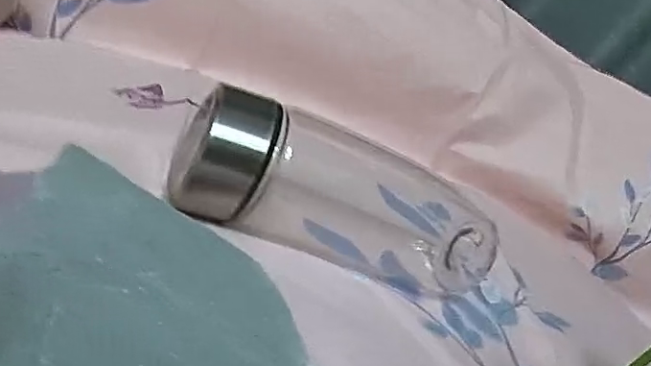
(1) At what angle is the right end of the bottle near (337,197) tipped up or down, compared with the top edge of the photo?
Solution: down by 24 deg
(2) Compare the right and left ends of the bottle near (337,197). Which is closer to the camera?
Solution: left
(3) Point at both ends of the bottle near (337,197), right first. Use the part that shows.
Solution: (486,275) and (179,138)
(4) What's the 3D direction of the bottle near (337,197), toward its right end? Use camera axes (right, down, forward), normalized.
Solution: [0.80, 0.38, 0.47]
